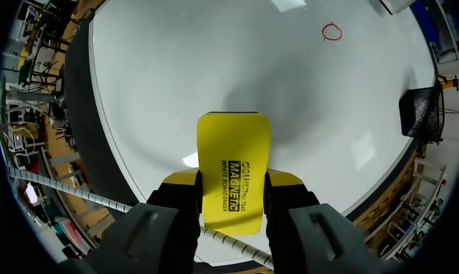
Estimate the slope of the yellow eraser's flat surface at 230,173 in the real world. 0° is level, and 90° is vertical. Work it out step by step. Normal (right, down, forward): [-0.02, 0.19, -0.98]
Up: [-0.09, 0.19, -0.98]
Result: 4 degrees.
